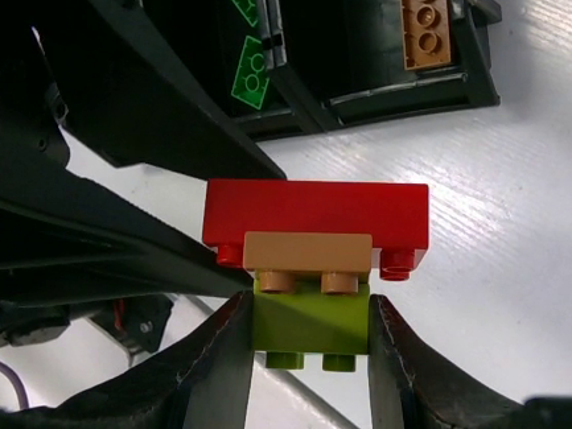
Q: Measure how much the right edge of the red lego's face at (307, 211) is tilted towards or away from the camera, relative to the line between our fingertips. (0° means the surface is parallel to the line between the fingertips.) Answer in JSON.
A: {"direction": "towards", "degrees": 3}
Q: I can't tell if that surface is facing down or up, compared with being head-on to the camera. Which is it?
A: Up.
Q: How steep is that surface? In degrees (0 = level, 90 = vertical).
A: 35°.
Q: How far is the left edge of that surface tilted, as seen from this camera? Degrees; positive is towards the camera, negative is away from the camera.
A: -6
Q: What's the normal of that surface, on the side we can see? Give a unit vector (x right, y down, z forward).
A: x=-0.14, y=-0.20, z=-0.97
